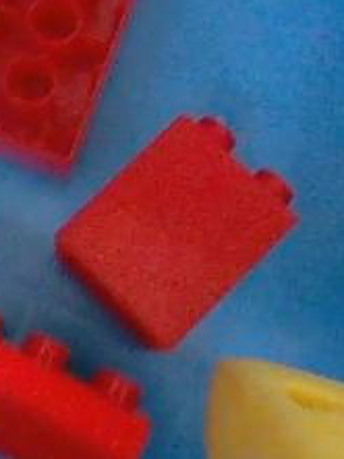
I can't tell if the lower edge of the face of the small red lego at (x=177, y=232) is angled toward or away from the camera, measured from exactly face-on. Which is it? Toward
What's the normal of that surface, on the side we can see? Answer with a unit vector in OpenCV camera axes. (0.16, -0.17, -0.97)
